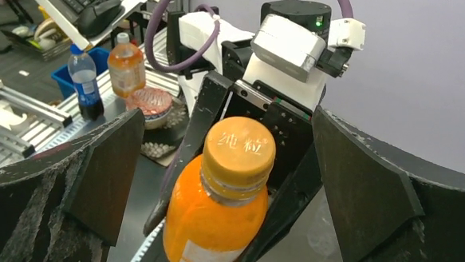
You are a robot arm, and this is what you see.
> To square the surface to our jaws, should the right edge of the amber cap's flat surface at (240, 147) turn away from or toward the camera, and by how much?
Turn it toward the camera by 7 deg
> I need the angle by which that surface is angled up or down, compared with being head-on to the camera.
Up by 37 deg
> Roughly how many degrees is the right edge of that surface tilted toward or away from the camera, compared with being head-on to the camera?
Away by 10 deg
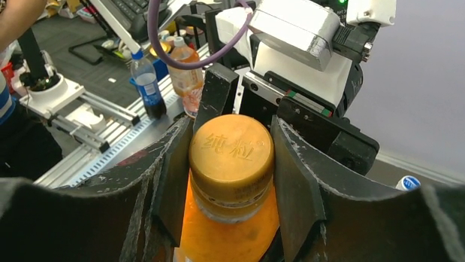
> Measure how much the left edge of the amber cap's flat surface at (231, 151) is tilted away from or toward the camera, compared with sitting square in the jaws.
Away by 2 deg
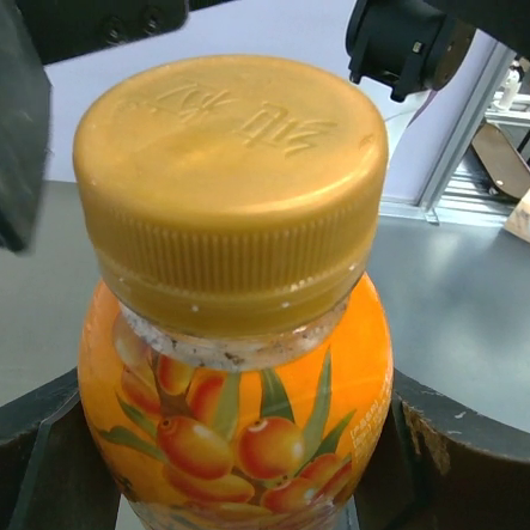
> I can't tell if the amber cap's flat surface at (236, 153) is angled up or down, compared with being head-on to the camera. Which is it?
Up
